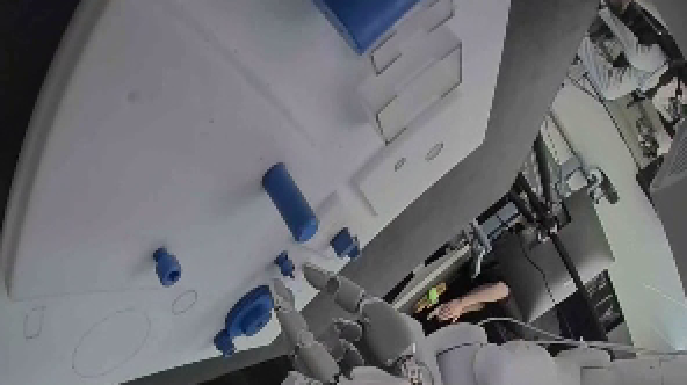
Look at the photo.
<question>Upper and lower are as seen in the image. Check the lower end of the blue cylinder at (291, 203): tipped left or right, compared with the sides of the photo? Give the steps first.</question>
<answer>Ends: lower (310, 236); upper (271, 170)
Result: Right</answer>
